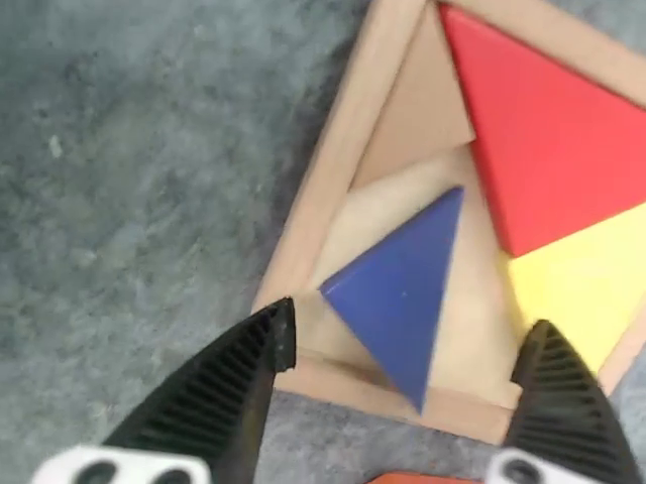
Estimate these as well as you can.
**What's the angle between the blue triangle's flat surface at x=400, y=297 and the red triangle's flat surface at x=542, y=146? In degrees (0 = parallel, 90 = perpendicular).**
2 degrees

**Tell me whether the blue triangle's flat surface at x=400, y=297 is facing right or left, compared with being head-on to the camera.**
right

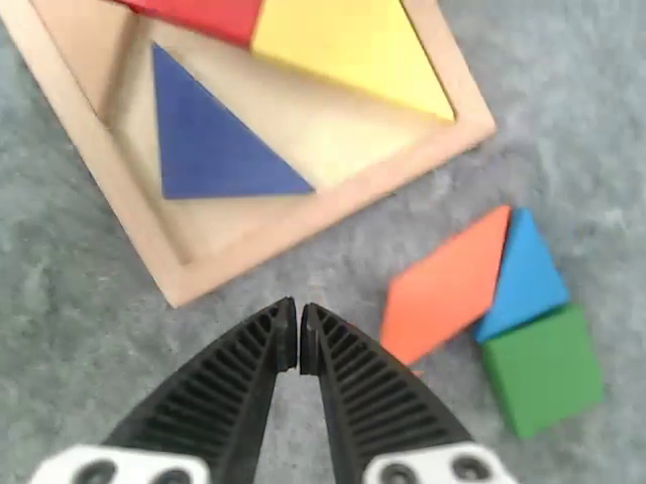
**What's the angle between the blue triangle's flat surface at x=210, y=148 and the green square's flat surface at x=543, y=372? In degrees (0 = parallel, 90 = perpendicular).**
4 degrees

